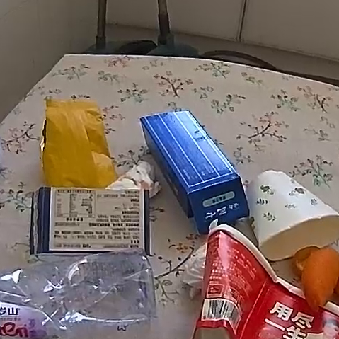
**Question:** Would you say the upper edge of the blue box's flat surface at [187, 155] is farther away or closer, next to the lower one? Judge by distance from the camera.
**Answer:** farther away

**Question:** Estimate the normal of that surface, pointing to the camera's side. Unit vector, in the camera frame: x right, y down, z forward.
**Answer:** [0.06, -0.68, -0.73]

